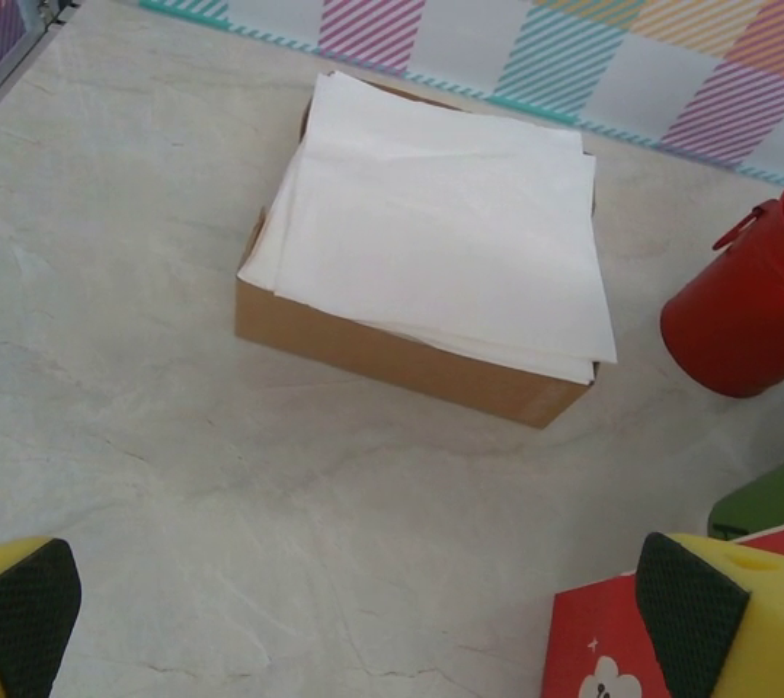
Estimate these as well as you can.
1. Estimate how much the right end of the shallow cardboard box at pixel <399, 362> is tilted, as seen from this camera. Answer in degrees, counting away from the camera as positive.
8
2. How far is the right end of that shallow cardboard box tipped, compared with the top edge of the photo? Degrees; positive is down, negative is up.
17
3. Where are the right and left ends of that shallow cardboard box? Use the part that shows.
<579, 418> and <228, 309>
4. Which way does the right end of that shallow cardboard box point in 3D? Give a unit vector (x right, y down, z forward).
[0.95, 0.30, 0.11]
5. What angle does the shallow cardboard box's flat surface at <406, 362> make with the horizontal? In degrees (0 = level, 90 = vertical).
90 degrees
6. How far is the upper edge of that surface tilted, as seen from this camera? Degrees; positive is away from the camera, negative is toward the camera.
-57
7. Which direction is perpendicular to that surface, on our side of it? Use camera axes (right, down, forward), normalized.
[-0.19, 0.82, -0.55]
